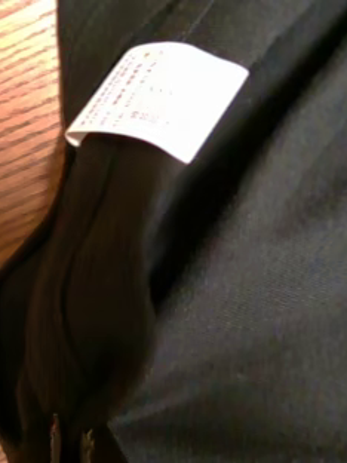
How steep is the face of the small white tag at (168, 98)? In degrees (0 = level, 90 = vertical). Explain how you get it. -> Normal (right, down, forward): (0.29, 0.12, -0.95)
Up: (0.19, 0.16, -0.97)
Result: 6 deg.
